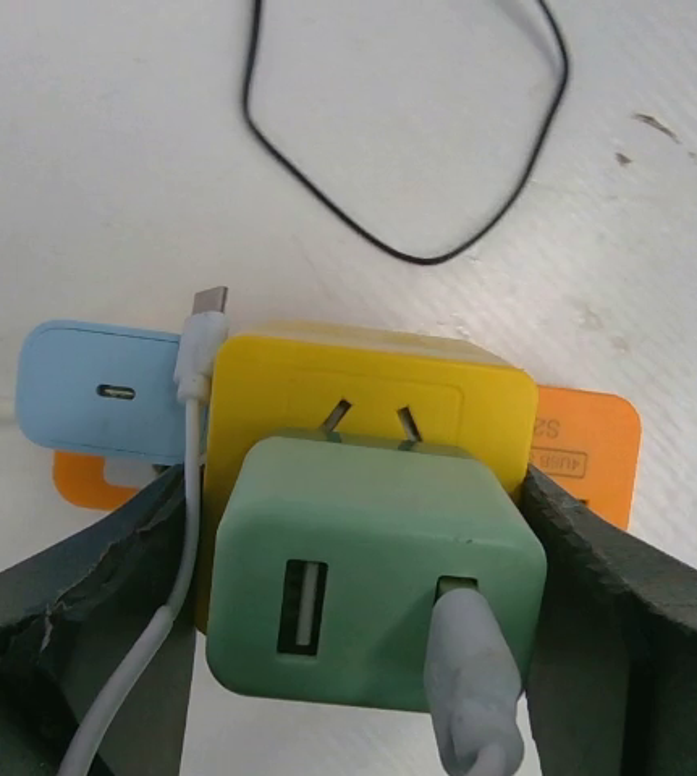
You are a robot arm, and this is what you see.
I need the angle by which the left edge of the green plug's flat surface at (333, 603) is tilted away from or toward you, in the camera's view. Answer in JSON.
{"direction": "away", "degrees": 3}
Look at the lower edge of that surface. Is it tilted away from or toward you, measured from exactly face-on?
Away.
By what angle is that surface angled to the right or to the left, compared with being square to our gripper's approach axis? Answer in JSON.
{"direction": "none", "degrees": 0}
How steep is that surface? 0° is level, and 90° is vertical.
12 degrees.
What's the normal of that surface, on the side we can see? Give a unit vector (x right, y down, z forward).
[-0.03, 0.13, -0.99]
